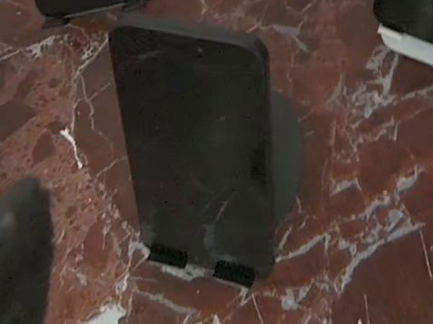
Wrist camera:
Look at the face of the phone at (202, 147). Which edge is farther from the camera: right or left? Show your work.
Normal (right, down, forward): [-0.30, 0.75, -0.59]
Result: The left edge.

